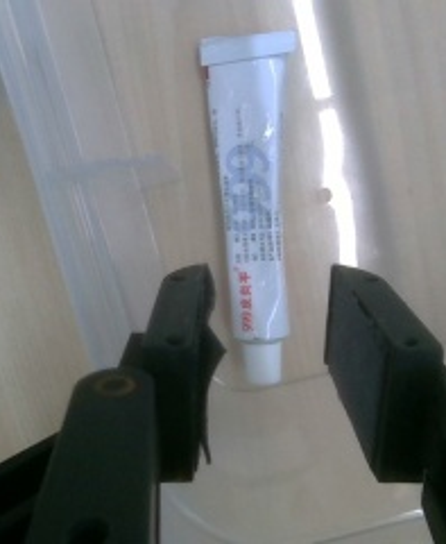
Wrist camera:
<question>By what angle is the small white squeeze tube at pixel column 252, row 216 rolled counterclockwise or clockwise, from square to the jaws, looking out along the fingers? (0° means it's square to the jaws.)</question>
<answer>Counterclockwise by 5°.</answer>
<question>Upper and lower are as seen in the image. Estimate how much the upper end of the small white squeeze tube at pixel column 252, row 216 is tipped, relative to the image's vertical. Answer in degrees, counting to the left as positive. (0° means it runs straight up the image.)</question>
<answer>4</answer>
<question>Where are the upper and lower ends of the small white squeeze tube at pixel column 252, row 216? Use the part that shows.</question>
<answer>column 239, row 34 and column 264, row 386</answer>
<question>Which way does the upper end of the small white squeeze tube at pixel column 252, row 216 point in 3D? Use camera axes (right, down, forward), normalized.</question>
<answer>x=-0.07, y=-1.00, z=-0.07</answer>
